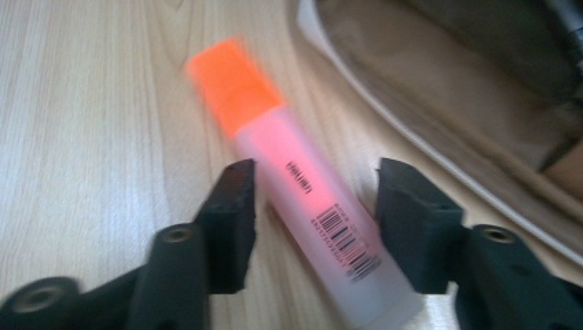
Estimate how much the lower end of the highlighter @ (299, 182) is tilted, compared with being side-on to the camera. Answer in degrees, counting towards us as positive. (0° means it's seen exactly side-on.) 20
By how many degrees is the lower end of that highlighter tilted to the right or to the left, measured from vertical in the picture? 34° to the right
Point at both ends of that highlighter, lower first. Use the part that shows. (396, 327) and (209, 47)
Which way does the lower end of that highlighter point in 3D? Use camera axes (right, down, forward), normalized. [0.53, 0.79, -0.32]
